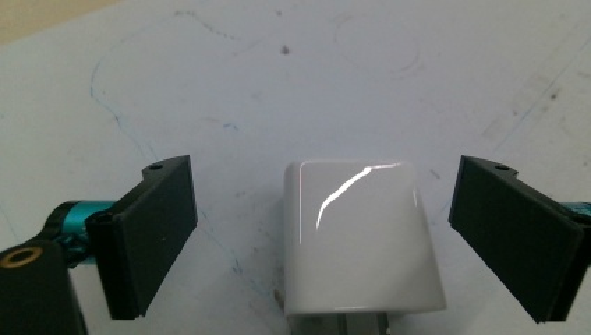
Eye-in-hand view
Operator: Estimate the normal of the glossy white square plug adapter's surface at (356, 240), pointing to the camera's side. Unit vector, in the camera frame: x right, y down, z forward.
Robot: (0.07, -0.49, -0.87)
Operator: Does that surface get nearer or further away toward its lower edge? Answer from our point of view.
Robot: Nearer.
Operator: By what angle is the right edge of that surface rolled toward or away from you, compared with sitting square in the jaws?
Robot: 4 degrees away.
